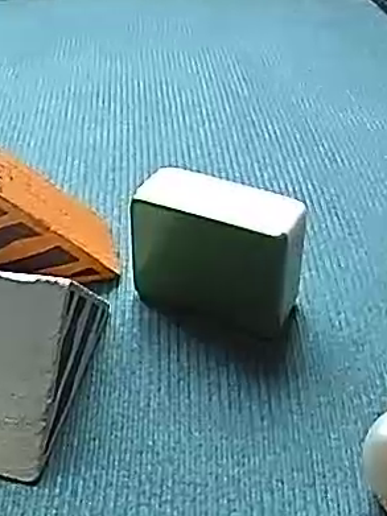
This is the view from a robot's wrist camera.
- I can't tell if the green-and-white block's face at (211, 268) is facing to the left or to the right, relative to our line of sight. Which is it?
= left
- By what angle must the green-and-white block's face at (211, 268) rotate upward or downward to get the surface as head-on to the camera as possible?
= turn it 32° up
